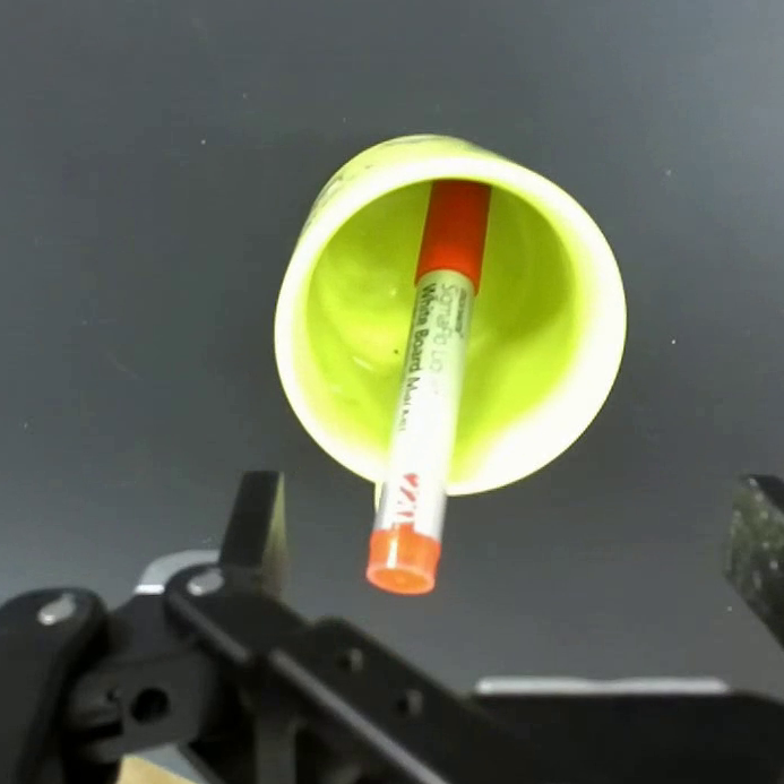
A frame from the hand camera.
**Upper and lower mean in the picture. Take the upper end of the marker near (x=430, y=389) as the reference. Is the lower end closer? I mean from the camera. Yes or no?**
Yes.

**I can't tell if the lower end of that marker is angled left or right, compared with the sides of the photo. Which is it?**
Left.

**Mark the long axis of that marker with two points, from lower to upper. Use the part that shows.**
(x=399, y=593) and (x=461, y=180)

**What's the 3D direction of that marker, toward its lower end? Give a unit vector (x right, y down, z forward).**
(-0.15, 0.84, -0.53)

